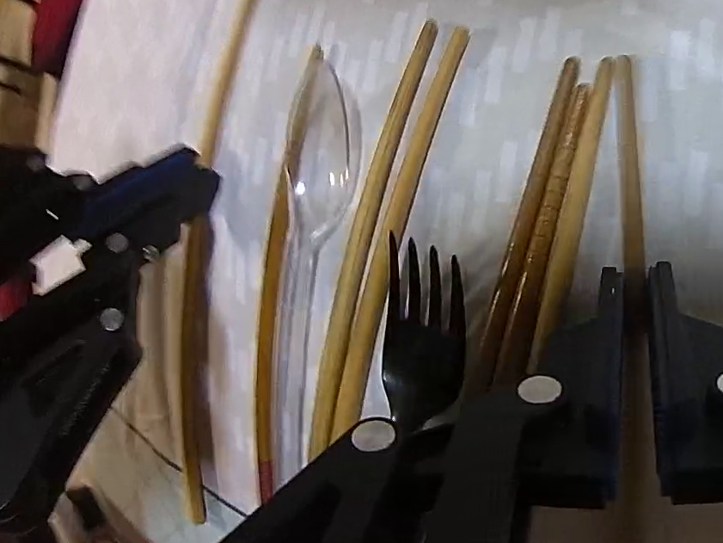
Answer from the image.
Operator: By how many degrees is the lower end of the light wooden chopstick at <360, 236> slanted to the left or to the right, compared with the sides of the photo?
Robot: left by 15°
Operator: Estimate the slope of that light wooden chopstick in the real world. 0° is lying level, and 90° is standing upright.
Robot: 1°
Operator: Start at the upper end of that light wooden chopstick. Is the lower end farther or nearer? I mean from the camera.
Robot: farther
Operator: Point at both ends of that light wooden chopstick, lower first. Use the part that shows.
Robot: <317, 458> and <433, 20>
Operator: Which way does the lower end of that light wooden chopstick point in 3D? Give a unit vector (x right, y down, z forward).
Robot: x=-0.26, y=0.92, z=0.28
